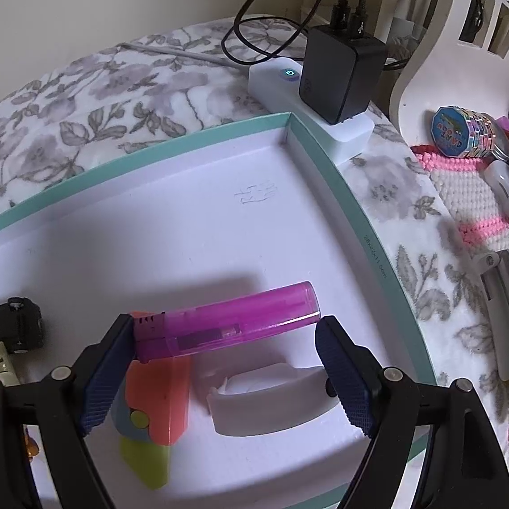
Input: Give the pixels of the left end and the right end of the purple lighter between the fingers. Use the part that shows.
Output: [134, 343] and [317, 301]
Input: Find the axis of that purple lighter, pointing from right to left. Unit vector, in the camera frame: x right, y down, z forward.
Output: [-0.96, 0.22, -0.18]
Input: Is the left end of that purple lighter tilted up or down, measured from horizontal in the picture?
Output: down
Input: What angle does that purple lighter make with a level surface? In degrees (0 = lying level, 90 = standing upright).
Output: 2°
